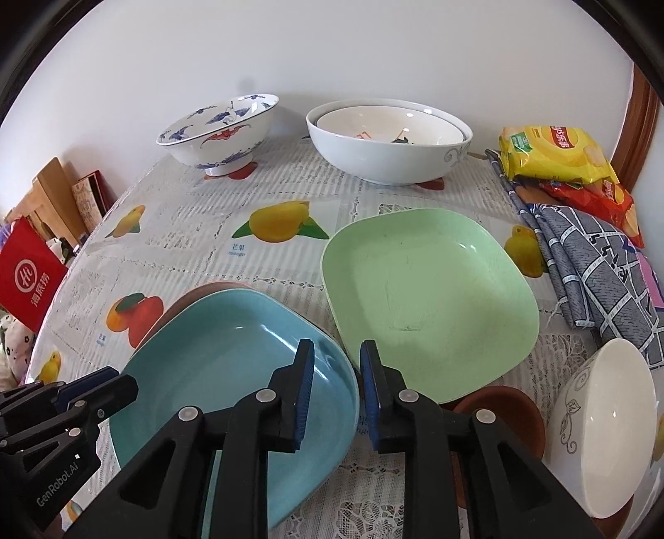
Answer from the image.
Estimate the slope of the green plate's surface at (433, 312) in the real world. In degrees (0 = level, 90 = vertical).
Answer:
1 deg
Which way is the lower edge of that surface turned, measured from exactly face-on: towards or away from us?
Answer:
towards
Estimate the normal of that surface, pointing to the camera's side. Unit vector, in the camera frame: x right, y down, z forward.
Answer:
[-0.06, -0.61, -0.79]
